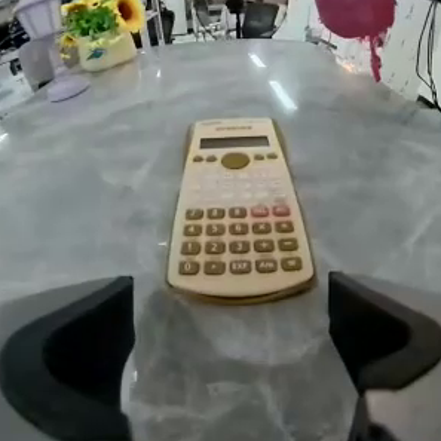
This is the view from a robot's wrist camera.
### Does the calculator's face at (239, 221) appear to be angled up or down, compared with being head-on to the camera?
Up.

